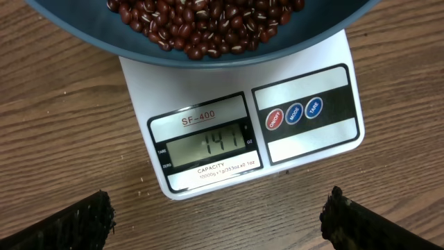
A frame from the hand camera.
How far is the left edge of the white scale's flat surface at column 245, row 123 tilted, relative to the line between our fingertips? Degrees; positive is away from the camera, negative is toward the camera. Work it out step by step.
Normal (right, down, forward): [0.06, 0.13, -0.99]
Line between the fingertips: [1.00, 0.01, 0.00]
Result: -4
